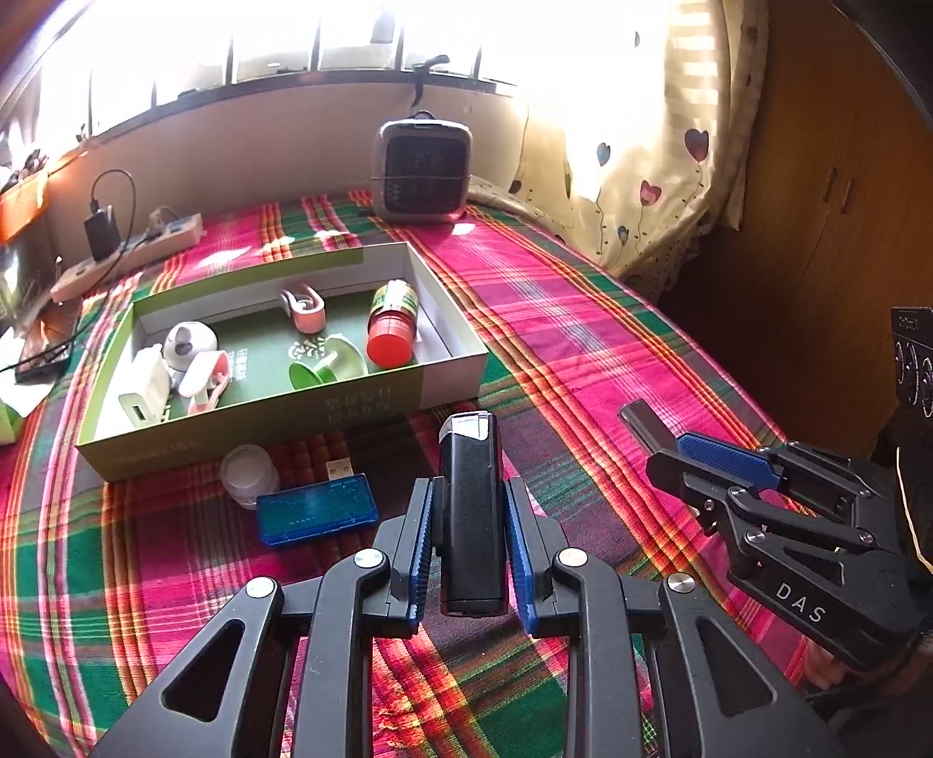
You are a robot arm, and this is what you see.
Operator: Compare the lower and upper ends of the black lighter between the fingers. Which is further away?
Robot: Upper
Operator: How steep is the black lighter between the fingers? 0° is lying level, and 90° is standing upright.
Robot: 7 deg
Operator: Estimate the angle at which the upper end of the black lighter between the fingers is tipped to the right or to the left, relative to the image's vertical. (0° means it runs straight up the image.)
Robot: 1 deg left
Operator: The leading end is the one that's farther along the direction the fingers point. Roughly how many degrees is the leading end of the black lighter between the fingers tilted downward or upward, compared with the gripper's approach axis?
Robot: 38 deg up
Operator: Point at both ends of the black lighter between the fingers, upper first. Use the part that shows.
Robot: (472, 411) and (475, 617)
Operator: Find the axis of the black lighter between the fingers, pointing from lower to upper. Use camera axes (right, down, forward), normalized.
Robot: [-0.01, -0.77, 0.63]
